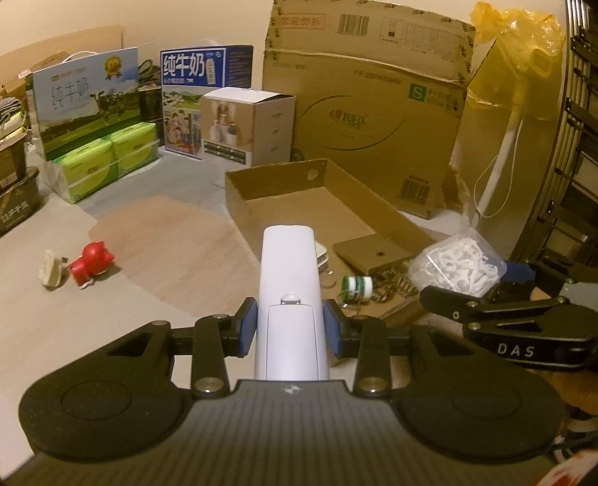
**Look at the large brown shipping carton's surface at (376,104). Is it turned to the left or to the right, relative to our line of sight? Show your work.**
Normal (right, down, forward): [-0.43, 0.51, -0.74]
Result: Left.

